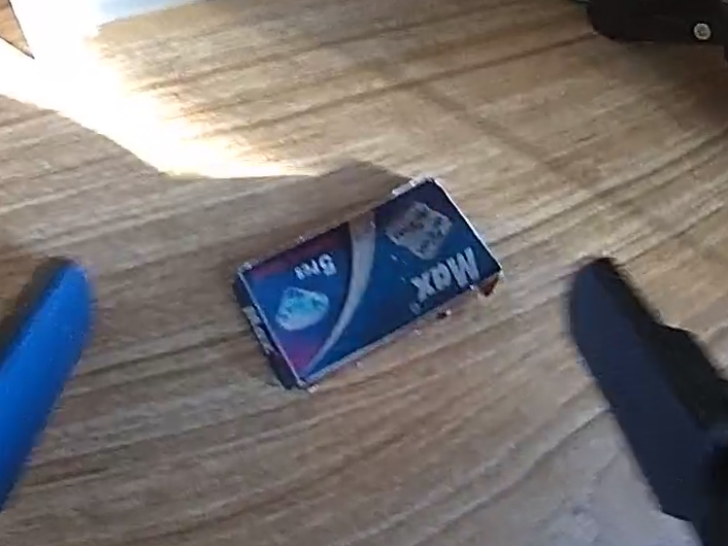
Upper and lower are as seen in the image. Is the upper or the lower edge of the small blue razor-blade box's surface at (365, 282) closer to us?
lower
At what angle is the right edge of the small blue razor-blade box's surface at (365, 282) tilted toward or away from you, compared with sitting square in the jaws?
1 degree away
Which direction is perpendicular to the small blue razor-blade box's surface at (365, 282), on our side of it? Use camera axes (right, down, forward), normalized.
[0.09, -0.36, -0.93]
